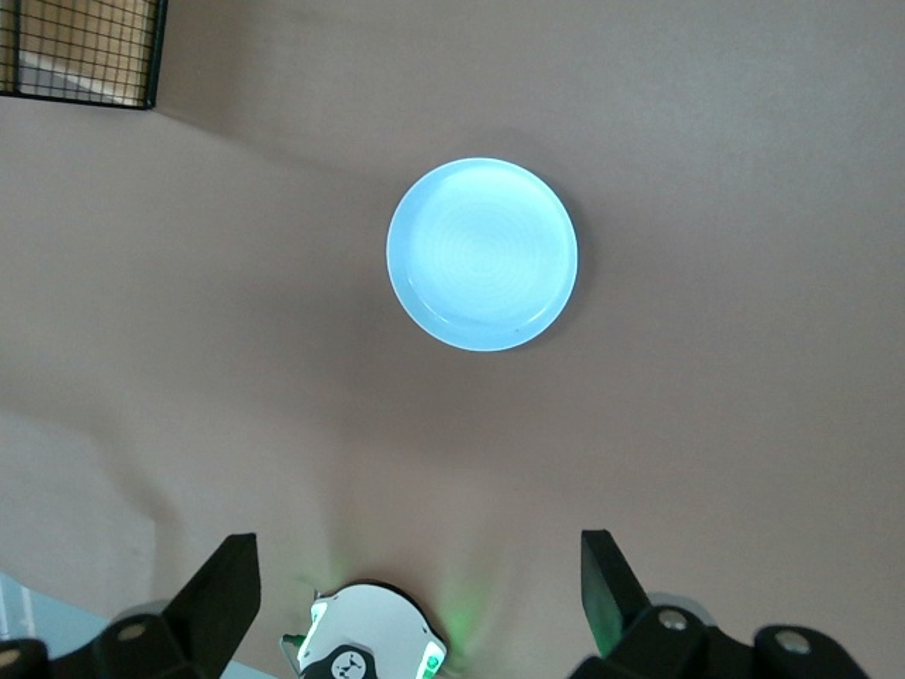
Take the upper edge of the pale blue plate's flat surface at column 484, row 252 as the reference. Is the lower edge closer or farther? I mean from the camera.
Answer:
farther
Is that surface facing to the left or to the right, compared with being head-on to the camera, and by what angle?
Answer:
to the left by 12°
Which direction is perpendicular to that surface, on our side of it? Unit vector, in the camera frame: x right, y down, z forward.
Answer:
[-0.26, 0.31, -0.91]
